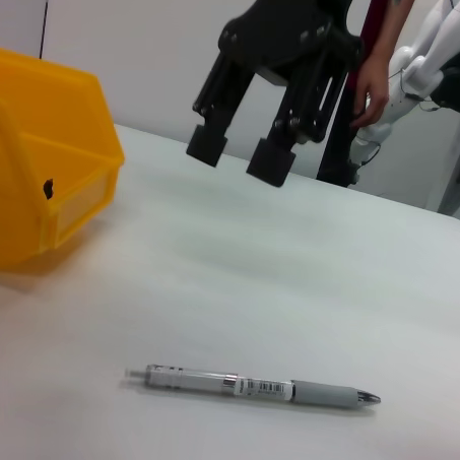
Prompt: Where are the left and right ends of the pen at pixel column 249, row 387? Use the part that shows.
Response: column 125, row 374 and column 380, row 402

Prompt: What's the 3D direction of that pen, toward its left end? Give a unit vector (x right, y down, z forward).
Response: x=-0.97, y=-0.15, z=-0.21

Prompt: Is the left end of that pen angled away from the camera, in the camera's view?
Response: No

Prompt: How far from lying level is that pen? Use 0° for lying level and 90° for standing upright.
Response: 1 degree

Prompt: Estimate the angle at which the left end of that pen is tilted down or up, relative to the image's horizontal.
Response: 6 degrees up

